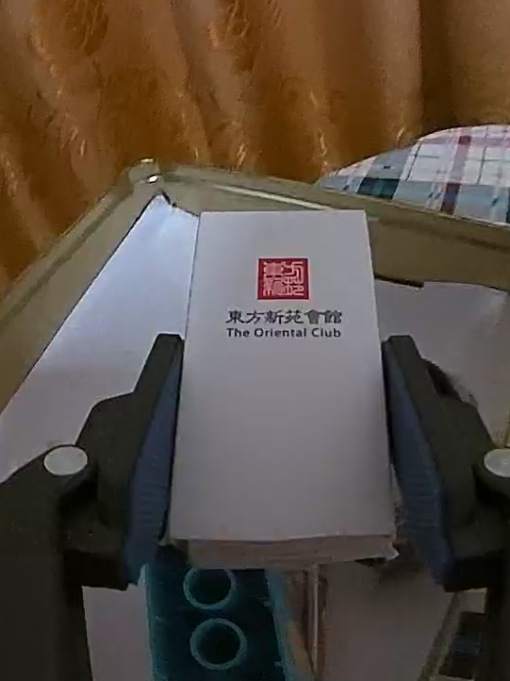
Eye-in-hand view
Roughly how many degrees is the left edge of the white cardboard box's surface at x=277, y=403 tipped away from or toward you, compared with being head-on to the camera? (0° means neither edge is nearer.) Away by 1 degree
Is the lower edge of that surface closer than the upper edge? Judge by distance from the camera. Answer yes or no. Yes
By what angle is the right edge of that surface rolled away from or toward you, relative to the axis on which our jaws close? Toward by 1 degree
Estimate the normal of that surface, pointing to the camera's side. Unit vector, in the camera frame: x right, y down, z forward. x=-0.06, y=-0.44, z=-0.90
